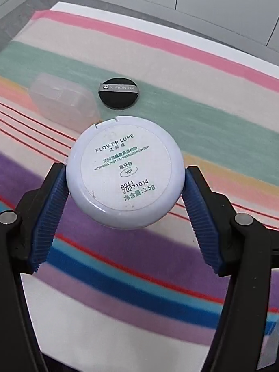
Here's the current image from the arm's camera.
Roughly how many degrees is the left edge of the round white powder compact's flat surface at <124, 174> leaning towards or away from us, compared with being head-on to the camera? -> 0 degrees
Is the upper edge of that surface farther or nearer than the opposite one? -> Farther
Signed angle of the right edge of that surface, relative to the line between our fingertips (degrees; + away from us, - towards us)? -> -1
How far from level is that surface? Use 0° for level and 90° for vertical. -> 3 degrees
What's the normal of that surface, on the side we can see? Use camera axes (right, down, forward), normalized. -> [0.05, -0.24, -0.97]
